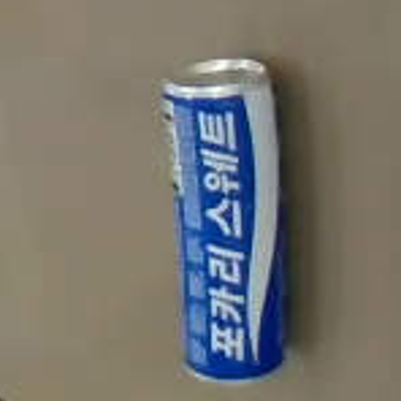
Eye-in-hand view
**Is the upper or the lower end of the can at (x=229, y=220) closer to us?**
The upper end

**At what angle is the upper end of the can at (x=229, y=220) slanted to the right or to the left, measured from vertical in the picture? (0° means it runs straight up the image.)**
5 deg to the left

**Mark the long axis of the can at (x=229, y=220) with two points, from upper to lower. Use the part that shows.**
(x=208, y=60) and (x=238, y=381)

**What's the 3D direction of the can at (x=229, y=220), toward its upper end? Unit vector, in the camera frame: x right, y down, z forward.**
x=-0.11, y=-0.94, z=-0.32

